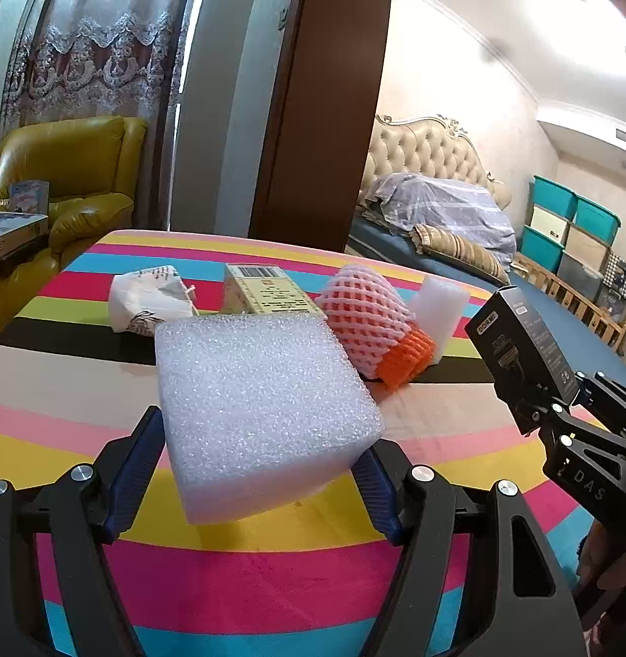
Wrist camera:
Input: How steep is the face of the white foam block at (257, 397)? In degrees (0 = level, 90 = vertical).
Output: 16 deg.
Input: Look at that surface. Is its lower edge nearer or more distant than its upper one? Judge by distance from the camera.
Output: Nearer.
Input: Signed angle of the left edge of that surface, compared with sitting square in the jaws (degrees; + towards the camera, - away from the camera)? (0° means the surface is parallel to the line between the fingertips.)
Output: 6
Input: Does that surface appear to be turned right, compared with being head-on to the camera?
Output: Yes.
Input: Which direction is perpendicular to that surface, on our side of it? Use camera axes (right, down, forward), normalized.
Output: x=0.26, y=-0.65, z=-0.71
